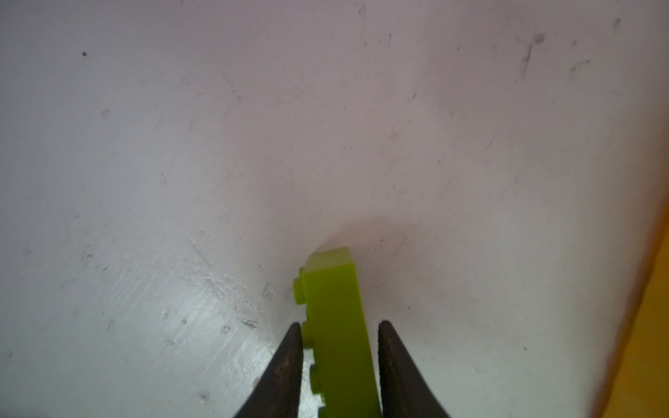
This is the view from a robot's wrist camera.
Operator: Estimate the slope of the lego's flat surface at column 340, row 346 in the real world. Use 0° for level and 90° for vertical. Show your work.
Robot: Normal (right, down, forward): x=0.02, y=-0.12, z=-0.99
Up: x=0.05, y=0.01, z=-1.00
Result: 8°.
